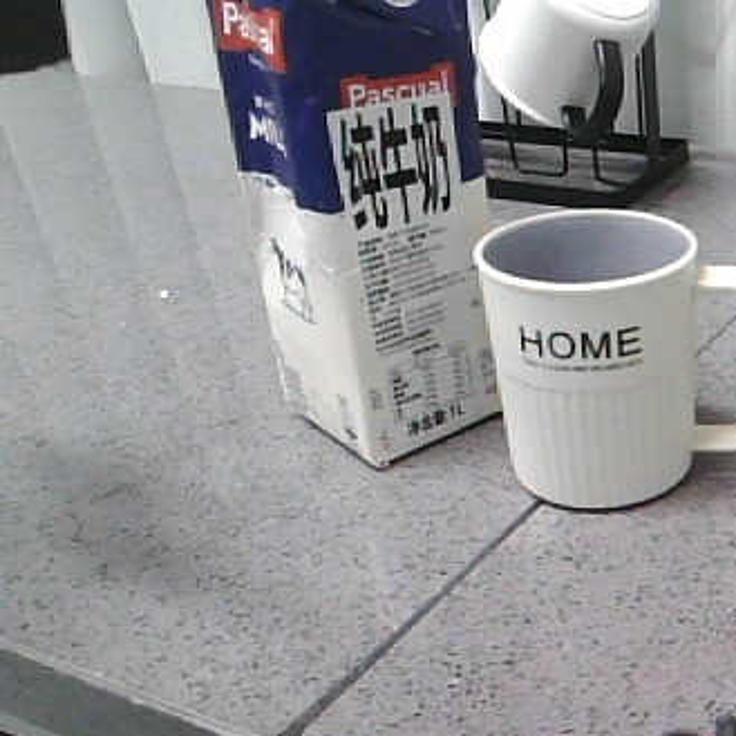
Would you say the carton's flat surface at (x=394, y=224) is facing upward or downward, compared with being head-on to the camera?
Down
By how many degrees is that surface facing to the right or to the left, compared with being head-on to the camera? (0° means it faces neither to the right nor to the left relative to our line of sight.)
32° right
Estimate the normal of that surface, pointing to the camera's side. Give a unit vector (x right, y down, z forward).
[0.50, 0.36, -0.79]
